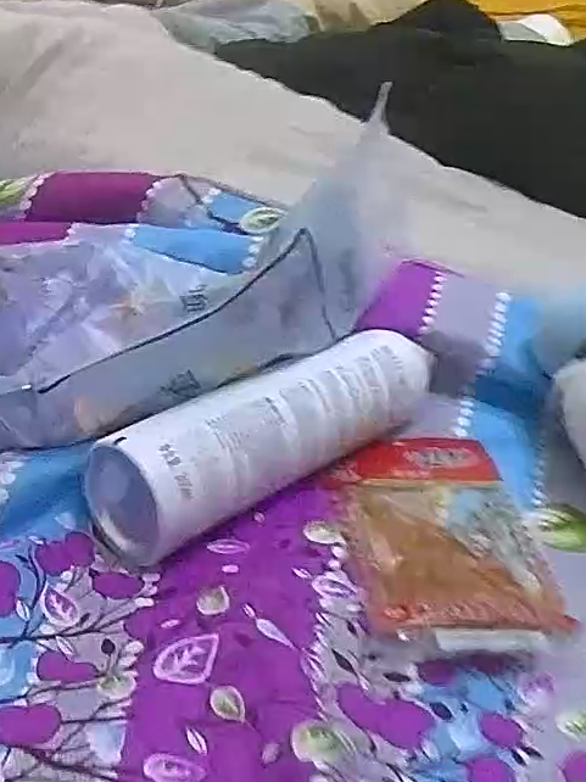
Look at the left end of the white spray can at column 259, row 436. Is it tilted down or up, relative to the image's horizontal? down
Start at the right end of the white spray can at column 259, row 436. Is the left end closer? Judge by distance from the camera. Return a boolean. true
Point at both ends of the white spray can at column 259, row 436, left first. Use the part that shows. column 94, row 528 and column 431, row 354
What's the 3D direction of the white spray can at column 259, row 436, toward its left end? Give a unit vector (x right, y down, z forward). [-0.68, 0.29, -0.68]
